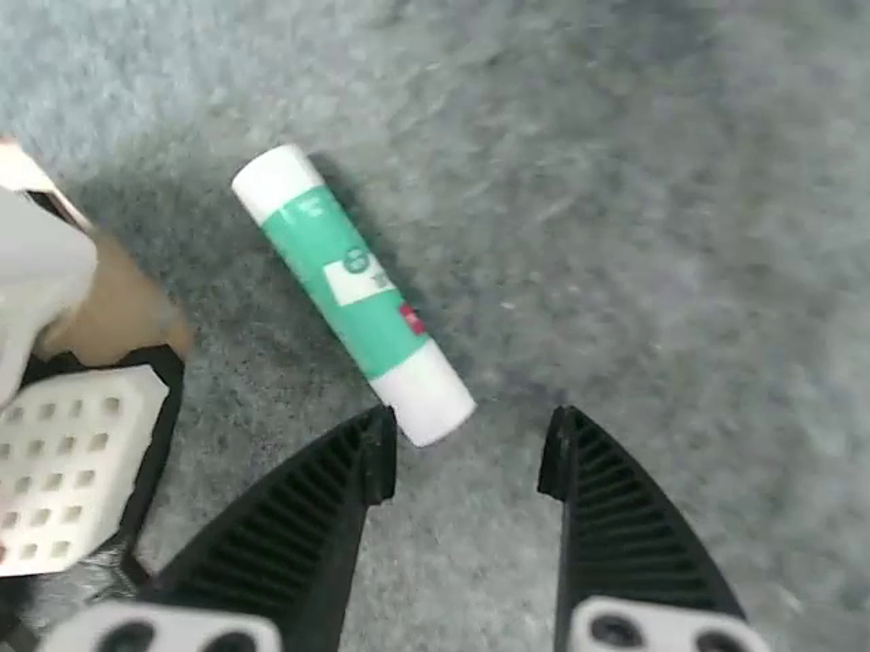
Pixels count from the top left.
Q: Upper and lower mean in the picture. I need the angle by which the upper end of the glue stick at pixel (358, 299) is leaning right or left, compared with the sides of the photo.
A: left by 35 degrees
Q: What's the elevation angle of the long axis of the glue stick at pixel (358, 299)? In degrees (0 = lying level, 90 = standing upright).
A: 0 degrees
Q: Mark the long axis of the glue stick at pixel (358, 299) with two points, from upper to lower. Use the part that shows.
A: (257, 157) and (451, 432)
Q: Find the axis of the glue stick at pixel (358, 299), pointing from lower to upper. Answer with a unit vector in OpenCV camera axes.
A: (-0.57, -0.82, -0.06)
